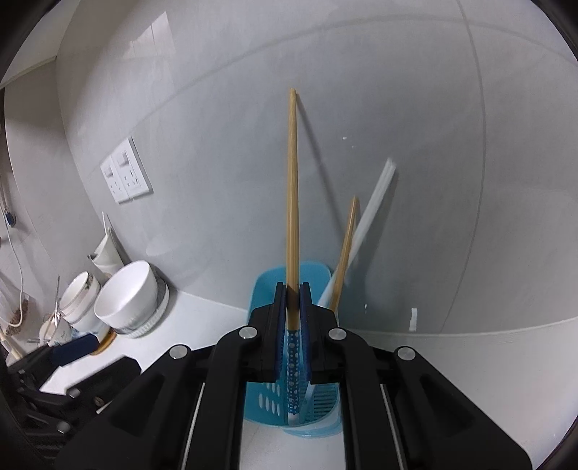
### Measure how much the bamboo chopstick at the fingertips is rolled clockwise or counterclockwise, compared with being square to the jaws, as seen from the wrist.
0°

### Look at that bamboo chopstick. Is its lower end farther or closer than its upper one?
Closer

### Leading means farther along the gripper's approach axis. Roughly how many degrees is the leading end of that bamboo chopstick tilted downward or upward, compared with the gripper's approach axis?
Up by 67°

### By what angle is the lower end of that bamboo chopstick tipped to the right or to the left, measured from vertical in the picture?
0°

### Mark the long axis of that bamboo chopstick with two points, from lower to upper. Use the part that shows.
293,330 and 292,88

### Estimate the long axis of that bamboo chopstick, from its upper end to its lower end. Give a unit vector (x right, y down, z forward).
(0.00, 0.99, -0.15)

